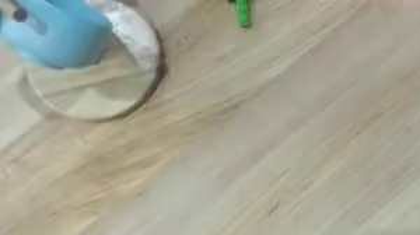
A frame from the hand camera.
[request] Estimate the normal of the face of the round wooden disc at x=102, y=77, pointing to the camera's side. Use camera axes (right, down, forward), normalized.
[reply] (-0.37, -0.32, -0.87)
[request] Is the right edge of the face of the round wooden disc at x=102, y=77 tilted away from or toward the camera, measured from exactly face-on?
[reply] toward the camera
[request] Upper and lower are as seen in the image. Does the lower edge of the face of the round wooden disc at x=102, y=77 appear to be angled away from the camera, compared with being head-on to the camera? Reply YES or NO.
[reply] NO
